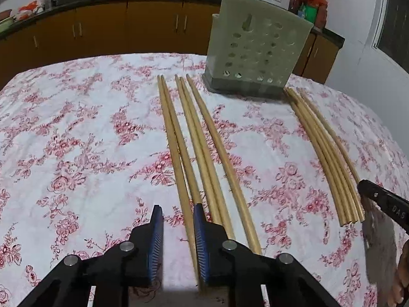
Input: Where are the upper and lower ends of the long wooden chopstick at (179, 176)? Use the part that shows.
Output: (159, 75) and (199, 276)
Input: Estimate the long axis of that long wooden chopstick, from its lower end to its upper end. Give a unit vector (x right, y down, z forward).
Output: [-0.25, -0.76, 0.60]
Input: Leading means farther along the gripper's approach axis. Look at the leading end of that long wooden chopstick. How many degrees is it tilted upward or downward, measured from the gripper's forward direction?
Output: 38 degrees upward
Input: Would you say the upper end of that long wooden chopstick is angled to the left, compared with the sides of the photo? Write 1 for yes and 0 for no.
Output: 1
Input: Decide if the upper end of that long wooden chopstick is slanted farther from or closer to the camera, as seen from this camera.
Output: farther from the camera
